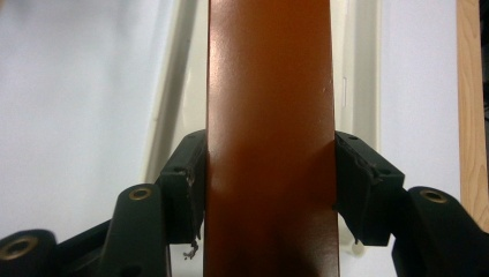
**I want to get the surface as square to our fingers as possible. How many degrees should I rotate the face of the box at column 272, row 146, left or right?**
0°

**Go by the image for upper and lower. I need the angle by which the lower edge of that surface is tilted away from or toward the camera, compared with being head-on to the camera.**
5° toward

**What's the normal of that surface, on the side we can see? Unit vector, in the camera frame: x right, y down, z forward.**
[0.00, -0.12, -0.99]

